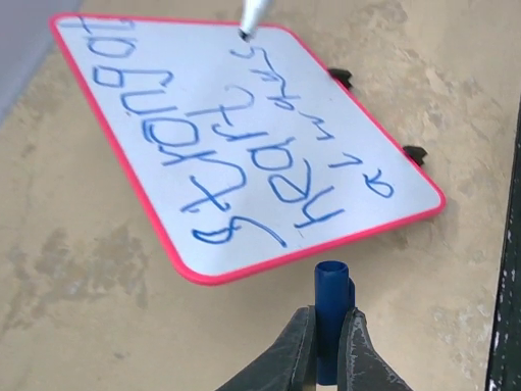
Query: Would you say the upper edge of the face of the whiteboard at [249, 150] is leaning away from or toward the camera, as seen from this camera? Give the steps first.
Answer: Normal (right, down, forward): x=0.20, y=-0.71, z=-0.67
Result: away from the camera
